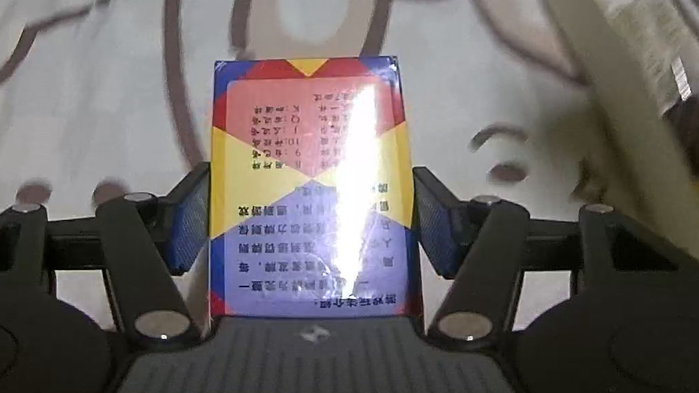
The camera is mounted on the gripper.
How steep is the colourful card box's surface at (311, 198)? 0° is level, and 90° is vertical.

13°.

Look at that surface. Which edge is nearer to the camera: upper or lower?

The lower edge.

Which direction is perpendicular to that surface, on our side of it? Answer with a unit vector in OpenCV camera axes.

[0.02, -0.21, -0.98]

